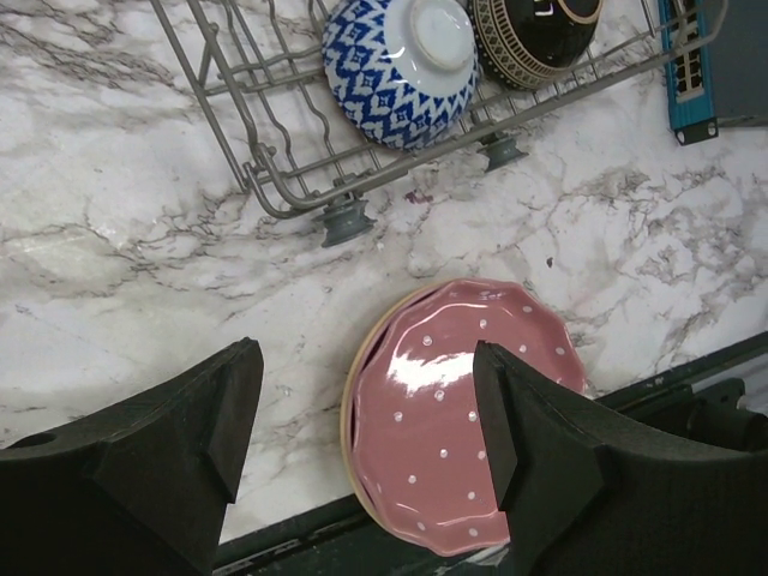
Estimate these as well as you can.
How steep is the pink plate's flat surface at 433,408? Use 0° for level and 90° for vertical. 3°
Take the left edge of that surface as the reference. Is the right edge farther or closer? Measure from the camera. farther
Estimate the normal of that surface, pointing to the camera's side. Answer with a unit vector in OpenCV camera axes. [0.39, 0.01, -0.92]
